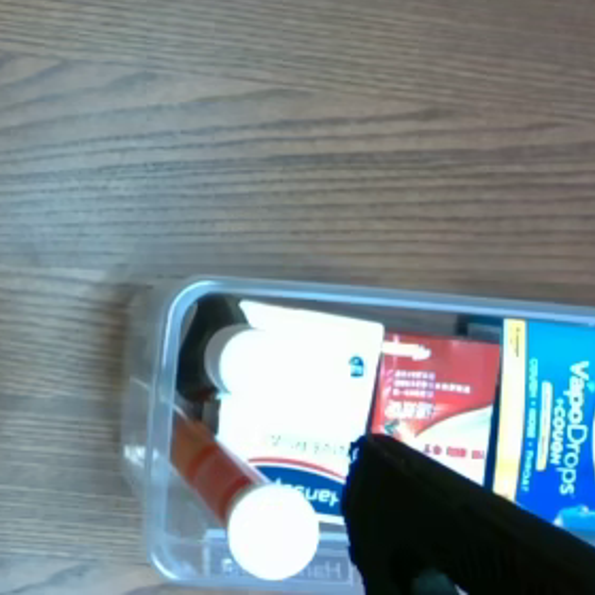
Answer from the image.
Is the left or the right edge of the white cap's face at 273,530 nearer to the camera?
left
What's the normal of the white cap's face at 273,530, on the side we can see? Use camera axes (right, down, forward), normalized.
(0.42, 0.03, -0.91)
